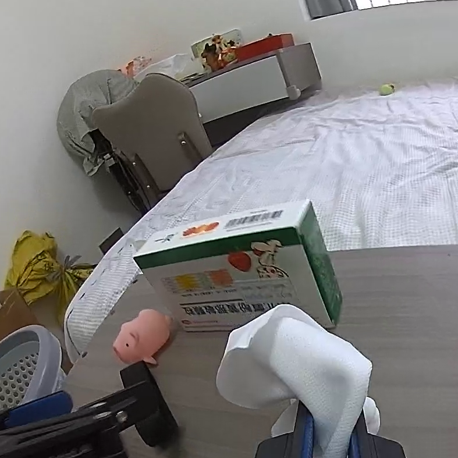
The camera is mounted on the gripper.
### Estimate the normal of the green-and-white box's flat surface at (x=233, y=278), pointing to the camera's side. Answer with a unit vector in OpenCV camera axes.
(-0.42, 0.53, -0.74)

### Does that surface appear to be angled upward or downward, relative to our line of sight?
down

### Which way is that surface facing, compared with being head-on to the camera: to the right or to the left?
left

